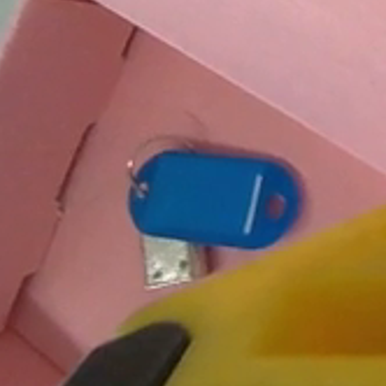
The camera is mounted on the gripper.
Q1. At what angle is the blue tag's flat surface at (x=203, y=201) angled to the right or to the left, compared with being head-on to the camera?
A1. to the left by 34°

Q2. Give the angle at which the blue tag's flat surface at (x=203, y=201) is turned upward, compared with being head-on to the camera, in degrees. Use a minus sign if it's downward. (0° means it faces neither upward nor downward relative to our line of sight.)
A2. 0

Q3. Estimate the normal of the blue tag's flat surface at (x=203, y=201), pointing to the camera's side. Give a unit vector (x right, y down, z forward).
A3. (-0.56, -0.01, -0.83)

